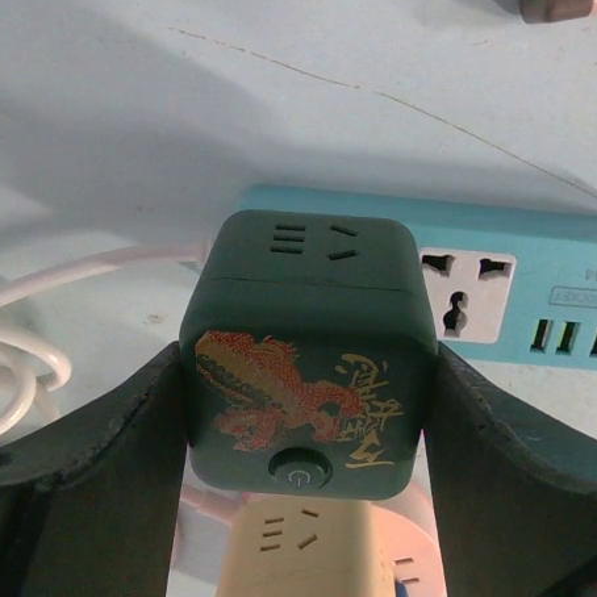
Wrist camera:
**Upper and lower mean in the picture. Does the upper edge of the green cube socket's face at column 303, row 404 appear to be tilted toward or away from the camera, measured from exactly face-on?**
Toward

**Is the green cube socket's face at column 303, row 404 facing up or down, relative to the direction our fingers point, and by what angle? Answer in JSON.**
{"direction": "up", "degrees": 22}

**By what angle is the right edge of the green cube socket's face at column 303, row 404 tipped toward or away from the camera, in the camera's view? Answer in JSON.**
{"direction": "toward", "degrees": 5}

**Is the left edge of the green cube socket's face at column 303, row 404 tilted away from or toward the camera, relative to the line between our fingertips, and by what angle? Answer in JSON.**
{"direction": "away", "degrees": 3}

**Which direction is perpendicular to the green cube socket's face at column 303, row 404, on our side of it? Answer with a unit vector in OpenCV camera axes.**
x=-0.08, y=0.50, z=-0.86

